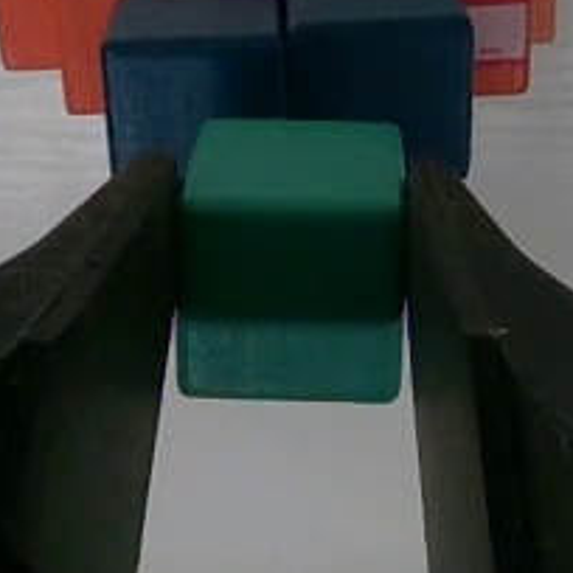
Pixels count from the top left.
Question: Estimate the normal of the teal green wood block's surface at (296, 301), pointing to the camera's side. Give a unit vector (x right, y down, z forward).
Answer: [-0.05, 0.45, -0.89]

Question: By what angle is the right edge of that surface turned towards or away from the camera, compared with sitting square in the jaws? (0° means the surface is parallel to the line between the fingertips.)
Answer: 0°.

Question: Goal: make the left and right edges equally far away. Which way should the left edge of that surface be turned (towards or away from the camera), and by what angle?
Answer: Turn it 3° towards the camera.

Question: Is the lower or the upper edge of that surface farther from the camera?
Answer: Lower.

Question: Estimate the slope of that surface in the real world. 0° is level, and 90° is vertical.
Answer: 9°.

